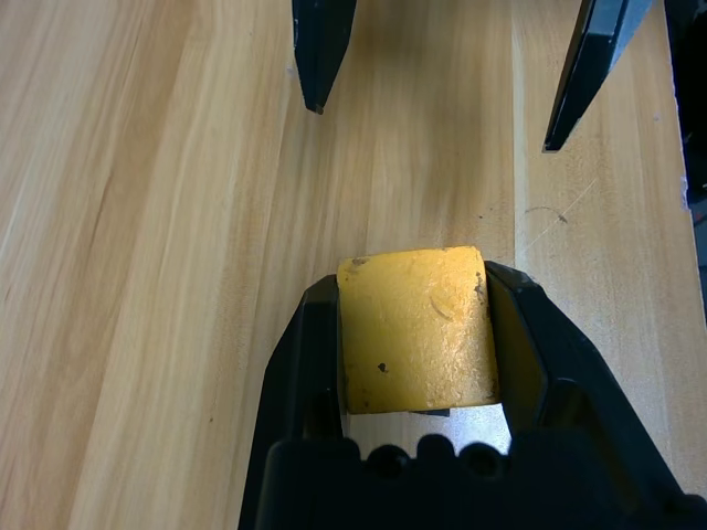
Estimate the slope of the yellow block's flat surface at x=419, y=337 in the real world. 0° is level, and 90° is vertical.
3°
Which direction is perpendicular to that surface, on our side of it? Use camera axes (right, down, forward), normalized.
[-0.12, -0.20, -0.97]
